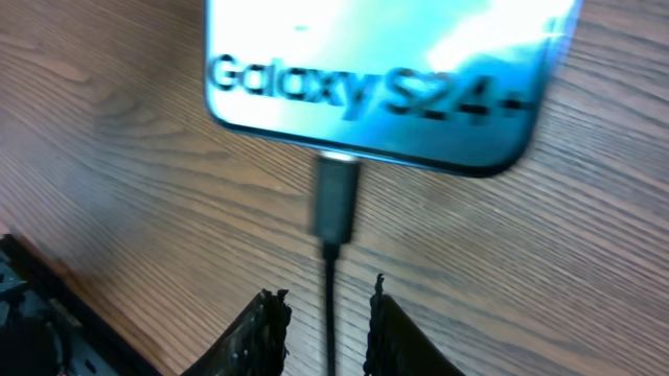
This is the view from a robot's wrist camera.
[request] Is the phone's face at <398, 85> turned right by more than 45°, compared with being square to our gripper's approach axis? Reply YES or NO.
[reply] NO
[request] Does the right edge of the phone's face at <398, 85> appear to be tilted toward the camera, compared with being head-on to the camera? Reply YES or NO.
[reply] YES
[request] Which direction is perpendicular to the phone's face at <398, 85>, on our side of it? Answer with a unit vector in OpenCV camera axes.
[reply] x=-0.38, y=0.24, z=-0.89
